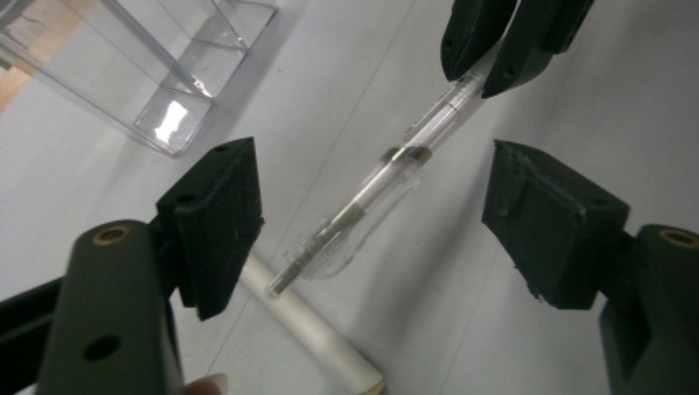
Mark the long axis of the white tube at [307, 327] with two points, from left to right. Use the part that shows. [240, 265] and [379, 392]
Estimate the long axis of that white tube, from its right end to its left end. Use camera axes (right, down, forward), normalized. (-0.75, -0.47, 0.46)
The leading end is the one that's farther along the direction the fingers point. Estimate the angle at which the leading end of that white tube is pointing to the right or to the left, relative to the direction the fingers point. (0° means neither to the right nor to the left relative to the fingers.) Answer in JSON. {"direction": "left", "degrees": 52}
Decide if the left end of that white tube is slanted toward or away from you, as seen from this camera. Away.
